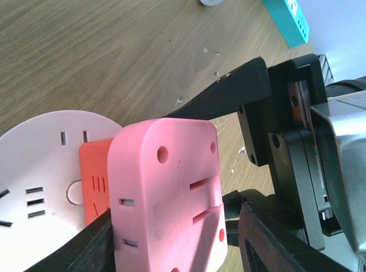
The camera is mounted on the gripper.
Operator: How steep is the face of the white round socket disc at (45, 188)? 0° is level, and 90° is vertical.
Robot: 0°
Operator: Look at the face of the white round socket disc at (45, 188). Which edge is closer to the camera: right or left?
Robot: the left edge
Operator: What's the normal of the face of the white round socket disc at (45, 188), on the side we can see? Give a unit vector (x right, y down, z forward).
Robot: (0.67, -0.08, -0.74)
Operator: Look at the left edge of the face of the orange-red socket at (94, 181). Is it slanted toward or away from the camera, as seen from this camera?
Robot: away from the camera
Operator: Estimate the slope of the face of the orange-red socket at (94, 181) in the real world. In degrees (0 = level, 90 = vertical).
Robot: 86°
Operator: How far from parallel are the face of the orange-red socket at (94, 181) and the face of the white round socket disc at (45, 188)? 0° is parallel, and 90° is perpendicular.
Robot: 86°
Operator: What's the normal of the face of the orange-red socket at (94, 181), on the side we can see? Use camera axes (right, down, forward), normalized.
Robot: (-0.69, 0.03, -0.73)
